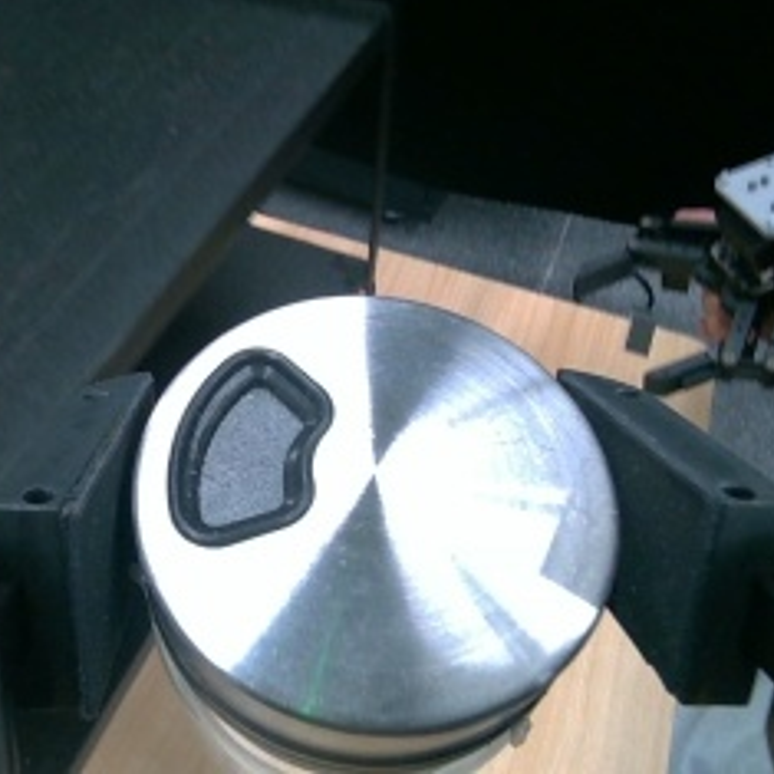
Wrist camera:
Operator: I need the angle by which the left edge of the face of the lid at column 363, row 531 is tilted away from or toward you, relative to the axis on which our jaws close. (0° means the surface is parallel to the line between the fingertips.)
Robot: 0 degrees
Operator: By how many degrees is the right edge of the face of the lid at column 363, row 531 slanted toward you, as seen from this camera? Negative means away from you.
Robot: -6
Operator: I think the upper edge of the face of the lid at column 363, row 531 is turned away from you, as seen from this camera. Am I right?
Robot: Yep
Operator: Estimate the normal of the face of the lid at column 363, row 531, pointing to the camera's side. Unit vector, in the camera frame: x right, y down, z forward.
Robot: x=0.12, y=-0.56, z=-0.82
